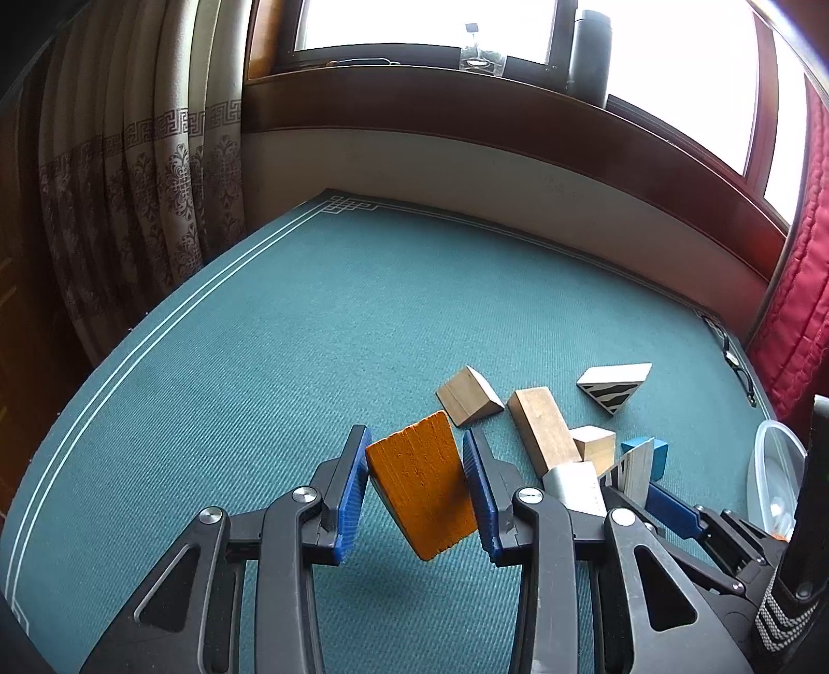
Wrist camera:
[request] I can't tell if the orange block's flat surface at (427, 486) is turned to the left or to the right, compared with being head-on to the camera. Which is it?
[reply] right
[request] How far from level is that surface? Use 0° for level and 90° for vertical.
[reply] 49°
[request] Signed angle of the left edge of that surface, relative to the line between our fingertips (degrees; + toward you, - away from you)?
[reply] 18
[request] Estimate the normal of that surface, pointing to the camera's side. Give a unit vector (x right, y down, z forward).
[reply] (0.32, 0.02, -0.95)
